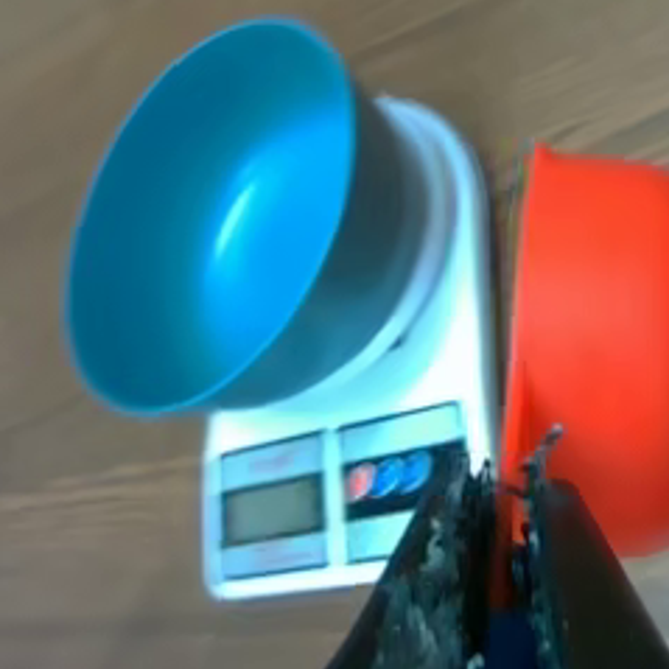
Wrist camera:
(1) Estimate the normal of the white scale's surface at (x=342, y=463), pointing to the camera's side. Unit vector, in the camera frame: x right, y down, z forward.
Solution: x=-0.67, y=-0.15, z=-0.73
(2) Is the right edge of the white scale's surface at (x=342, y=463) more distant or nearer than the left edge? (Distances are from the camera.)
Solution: Nearer
